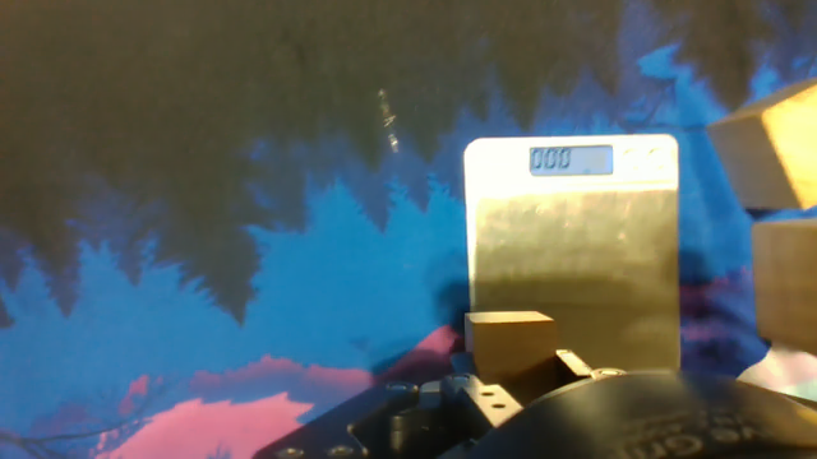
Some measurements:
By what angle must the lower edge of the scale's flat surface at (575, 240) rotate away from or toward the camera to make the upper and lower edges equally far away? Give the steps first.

Normal (right, down, forward): [-0.01, 0.05, -1.00]
Result: turn it 4° toward the camera

